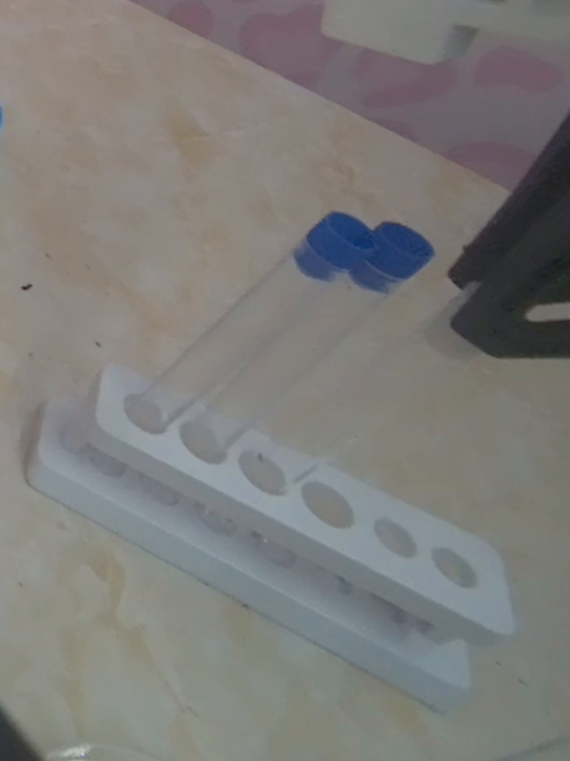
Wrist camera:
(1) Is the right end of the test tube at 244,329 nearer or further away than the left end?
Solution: Nearer
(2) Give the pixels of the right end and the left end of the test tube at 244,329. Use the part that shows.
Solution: 360,222 and 138,427
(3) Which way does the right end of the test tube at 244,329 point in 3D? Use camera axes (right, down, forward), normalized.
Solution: (0.53, -0.51, -0.68)
